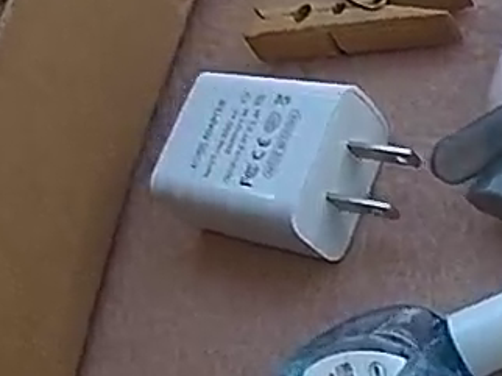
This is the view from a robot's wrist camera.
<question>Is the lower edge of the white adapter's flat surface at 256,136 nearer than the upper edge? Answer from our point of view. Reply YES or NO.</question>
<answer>YES</answer>
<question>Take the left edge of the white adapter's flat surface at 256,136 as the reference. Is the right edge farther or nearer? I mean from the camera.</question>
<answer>nearer</answer>
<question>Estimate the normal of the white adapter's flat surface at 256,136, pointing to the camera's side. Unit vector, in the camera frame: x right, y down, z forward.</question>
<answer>[-0.54, -0.44, -0.72]</answer>
